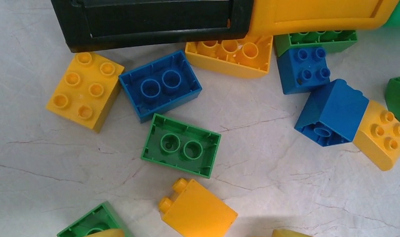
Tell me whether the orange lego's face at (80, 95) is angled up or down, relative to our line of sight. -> Up.
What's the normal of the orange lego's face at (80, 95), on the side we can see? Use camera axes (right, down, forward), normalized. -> [0.21, -0.22, -0.95]
